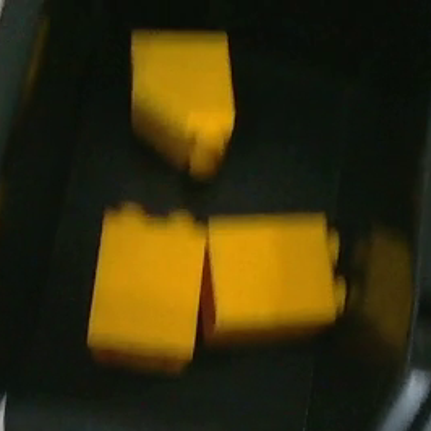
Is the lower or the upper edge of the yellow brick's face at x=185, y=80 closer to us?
The lower edge
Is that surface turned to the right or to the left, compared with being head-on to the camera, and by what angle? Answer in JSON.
{"direction": "right", "degrees": 6}
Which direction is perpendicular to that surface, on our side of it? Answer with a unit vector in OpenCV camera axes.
[0.12, -0.43, -0.90]
